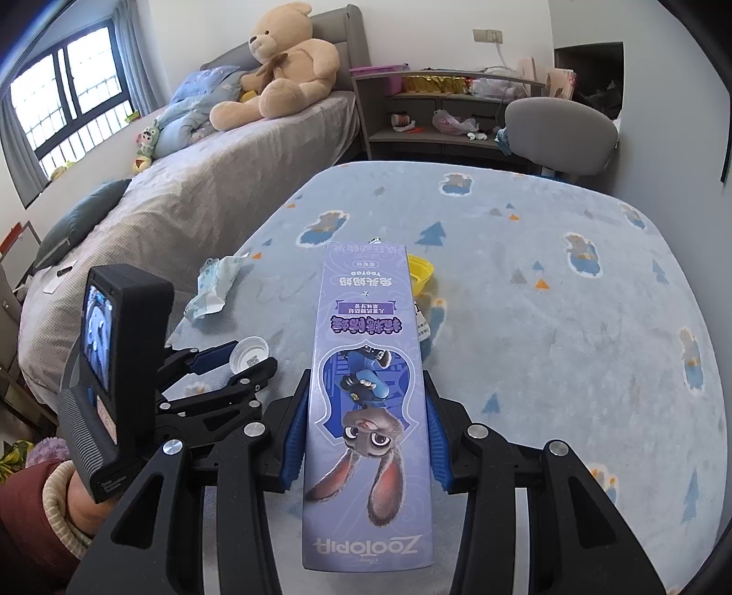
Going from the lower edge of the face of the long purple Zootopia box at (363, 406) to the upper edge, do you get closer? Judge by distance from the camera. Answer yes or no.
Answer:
No.
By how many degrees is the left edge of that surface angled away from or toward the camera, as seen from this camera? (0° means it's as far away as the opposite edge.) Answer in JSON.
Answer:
{"direction": "away", "degrees": 1}
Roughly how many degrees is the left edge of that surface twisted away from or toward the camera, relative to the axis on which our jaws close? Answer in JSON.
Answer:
{"direction": "away", "degrees": 1}
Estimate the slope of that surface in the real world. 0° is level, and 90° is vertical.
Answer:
10 degrees.
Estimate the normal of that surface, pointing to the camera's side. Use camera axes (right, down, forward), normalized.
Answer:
x=-0.01, y=-0.61, z=-0.79
